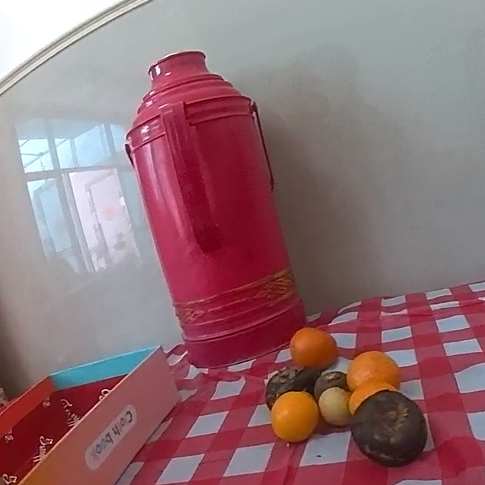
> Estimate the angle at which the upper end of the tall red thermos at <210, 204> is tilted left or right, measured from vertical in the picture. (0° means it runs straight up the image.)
12 degrees left
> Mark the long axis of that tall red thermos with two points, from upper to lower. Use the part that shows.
<182, 51> and <248, 359>
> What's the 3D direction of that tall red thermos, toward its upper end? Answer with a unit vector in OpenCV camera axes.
[-0.24, -0.97, -0.05]
